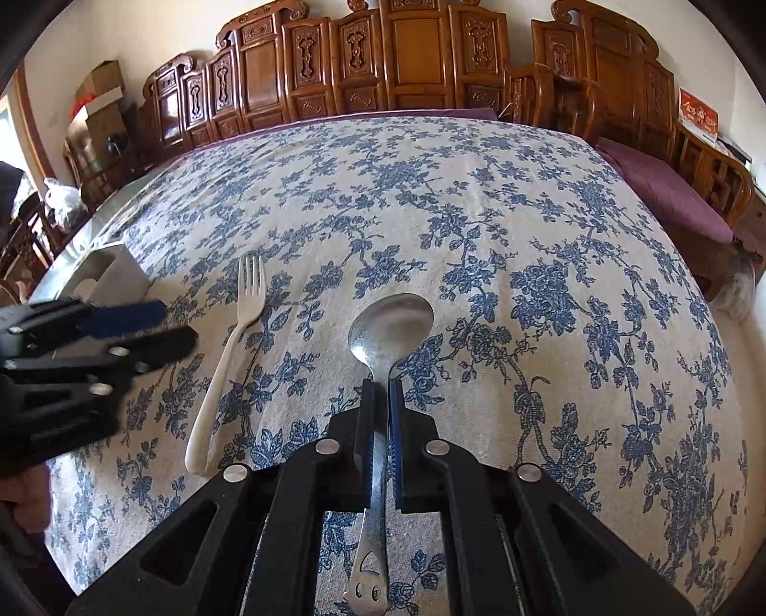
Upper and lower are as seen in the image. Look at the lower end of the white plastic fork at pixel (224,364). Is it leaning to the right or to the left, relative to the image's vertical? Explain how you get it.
Ends: lower (192,473); upper (269,260)
Result: left
